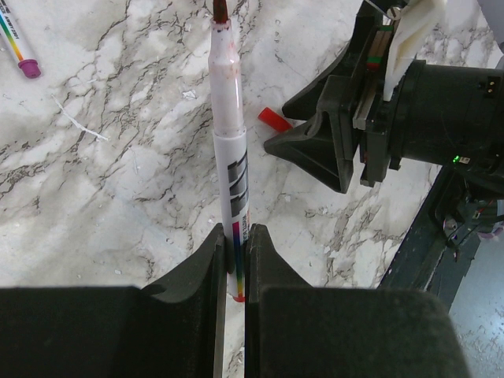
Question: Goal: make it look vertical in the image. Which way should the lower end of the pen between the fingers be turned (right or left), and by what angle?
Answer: turn it 3° left

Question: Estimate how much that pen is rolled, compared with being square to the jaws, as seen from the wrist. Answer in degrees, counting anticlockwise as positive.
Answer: 0

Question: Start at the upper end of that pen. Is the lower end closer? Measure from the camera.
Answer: nope

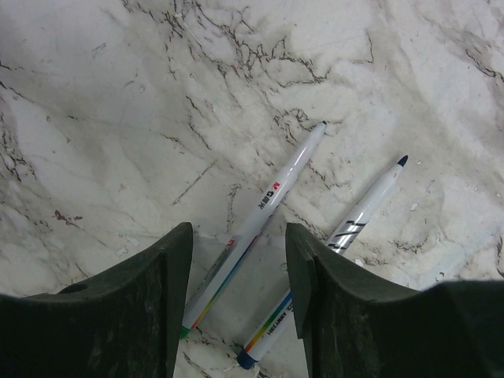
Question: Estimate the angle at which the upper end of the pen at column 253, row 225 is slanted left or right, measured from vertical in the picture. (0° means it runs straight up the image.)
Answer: 35° right

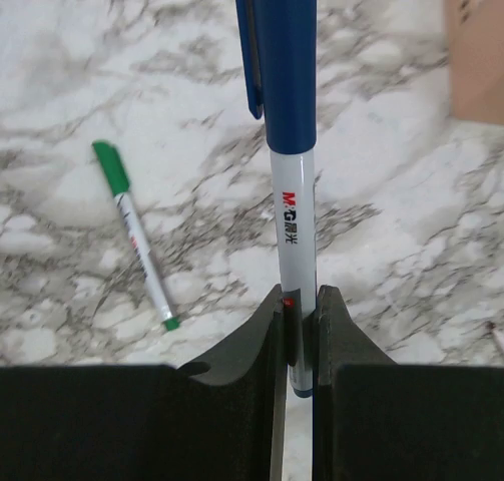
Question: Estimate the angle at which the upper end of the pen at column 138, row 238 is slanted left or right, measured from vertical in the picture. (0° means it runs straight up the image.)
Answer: 20° left

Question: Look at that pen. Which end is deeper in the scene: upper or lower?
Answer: upper

